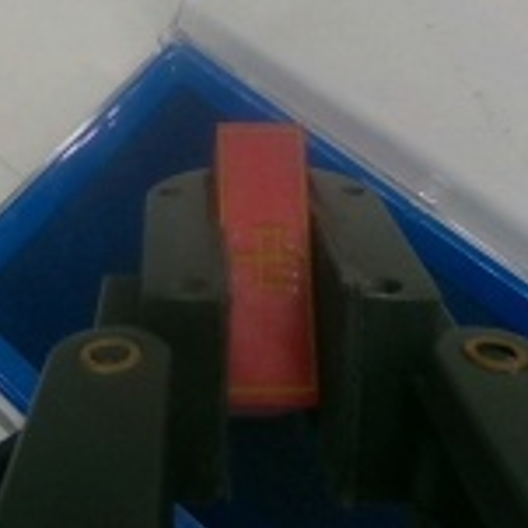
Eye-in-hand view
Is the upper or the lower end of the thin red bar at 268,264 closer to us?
Lower.
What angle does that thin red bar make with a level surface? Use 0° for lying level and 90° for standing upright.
1°.
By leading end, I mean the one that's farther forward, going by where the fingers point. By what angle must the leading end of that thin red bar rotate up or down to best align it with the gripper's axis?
Turn it 50° down.
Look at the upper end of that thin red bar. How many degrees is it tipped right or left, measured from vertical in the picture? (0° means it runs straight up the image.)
1° left.
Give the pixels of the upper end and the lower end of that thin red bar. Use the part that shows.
265,122 and 271,410
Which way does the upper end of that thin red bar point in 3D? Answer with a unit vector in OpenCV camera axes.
(-0.01, -0.96, 0.29)
